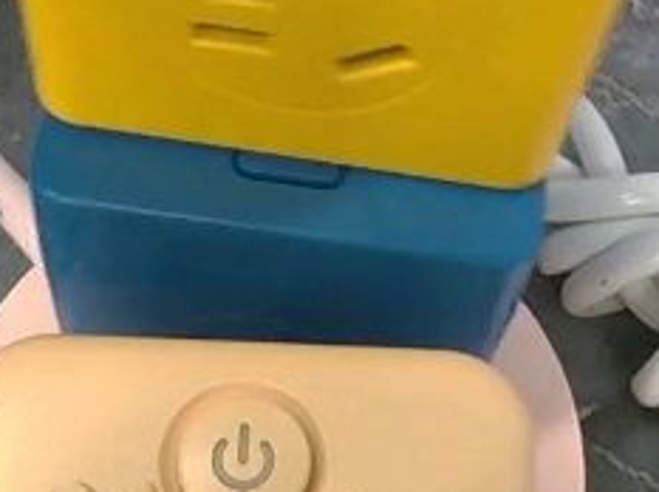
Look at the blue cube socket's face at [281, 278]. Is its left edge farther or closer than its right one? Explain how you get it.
Normal (right, down, forward): (-0.11, 0.80, -0.59)
Result: Farther
